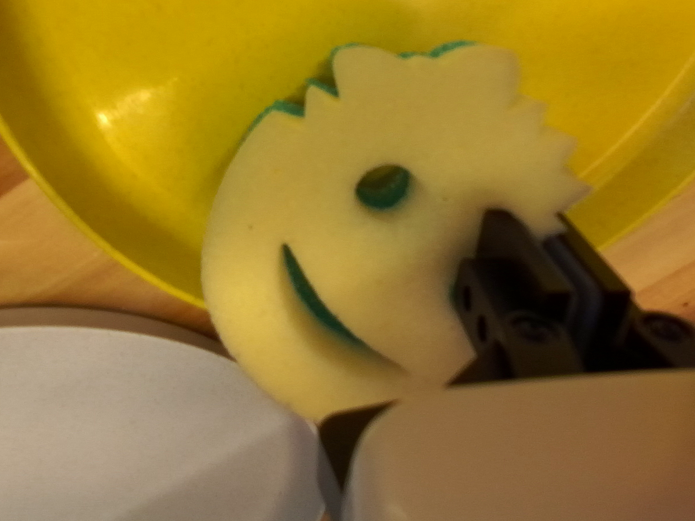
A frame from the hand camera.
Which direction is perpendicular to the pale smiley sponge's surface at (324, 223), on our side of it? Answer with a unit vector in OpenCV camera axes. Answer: [0.08, 0.33, -0.94]
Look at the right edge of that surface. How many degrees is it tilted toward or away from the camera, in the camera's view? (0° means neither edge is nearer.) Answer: 3° away
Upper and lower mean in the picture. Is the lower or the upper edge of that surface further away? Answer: Lower
